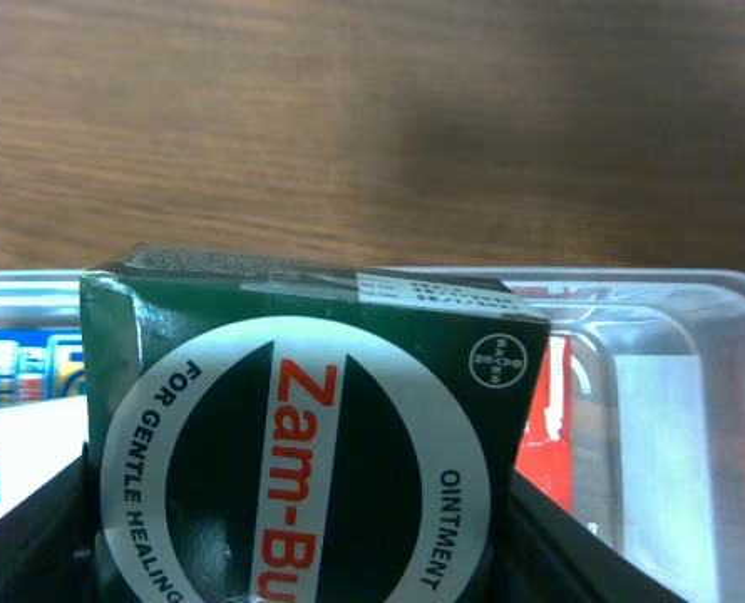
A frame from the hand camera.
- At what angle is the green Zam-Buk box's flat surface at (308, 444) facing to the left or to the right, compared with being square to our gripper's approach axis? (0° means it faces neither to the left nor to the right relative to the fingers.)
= 1 degree left
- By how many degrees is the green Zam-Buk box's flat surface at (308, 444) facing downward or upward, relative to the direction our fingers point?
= 15 degrees up
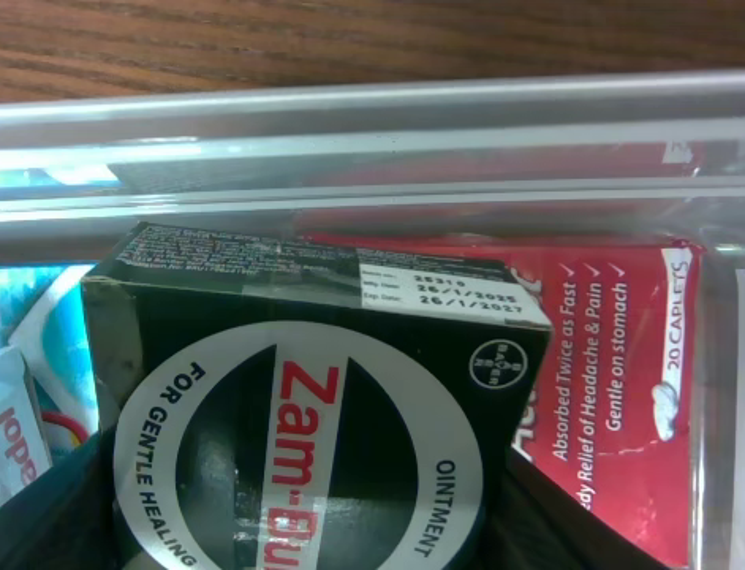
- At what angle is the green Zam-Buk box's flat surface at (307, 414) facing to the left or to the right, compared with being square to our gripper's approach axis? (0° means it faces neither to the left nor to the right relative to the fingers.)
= 2 degrees left
